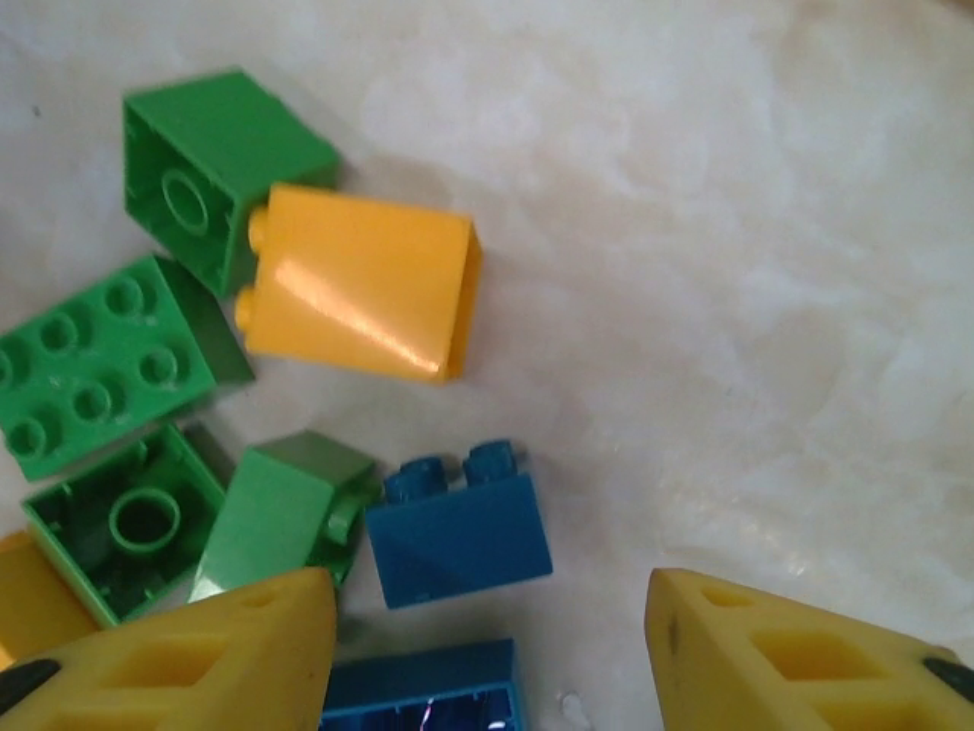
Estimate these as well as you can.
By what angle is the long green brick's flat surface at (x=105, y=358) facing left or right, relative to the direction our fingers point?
Left by 3 degrees
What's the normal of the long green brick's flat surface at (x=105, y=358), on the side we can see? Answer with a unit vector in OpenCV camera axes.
x=-0.04, y=-0.02, z=-1.00
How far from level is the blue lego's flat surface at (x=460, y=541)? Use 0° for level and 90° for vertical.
3 degrees
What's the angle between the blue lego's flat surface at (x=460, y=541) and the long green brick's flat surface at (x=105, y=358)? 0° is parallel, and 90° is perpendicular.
4 degrees
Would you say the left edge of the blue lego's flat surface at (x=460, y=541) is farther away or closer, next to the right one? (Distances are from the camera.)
Farther away
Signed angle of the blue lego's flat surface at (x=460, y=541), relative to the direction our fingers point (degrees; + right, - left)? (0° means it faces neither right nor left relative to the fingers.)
-7
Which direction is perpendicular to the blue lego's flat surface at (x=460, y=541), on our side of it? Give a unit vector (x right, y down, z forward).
x=-0.10, y=0.02, z=-0.99
